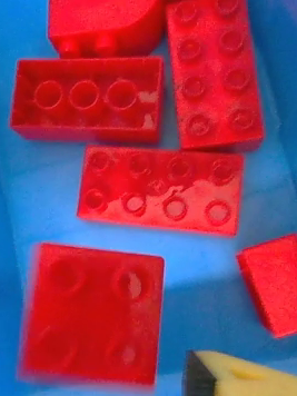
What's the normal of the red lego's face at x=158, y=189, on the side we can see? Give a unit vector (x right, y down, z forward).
x=-0.11, y=-0.10, z=-0.99

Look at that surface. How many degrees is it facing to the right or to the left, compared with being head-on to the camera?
5° to the left

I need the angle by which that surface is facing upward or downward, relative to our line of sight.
7° upward

